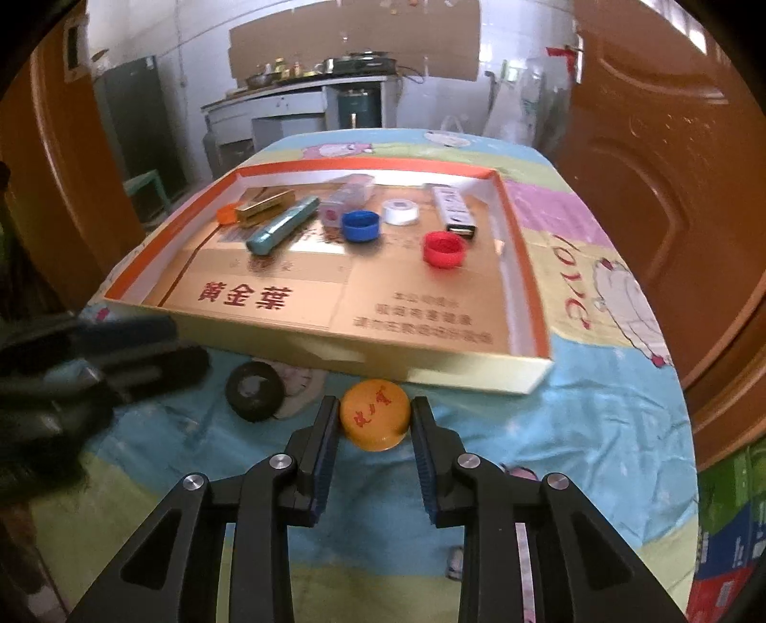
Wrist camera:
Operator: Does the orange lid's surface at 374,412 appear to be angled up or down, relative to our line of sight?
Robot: up
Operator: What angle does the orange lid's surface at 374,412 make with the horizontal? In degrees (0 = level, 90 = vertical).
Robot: 1°
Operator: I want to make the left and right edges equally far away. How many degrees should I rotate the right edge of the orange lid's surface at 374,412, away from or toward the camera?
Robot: turn it 3° away from the camera
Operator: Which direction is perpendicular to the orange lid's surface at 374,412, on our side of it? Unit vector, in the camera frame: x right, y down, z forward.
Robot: x=-0.03, y=-0.69, z=-0.72
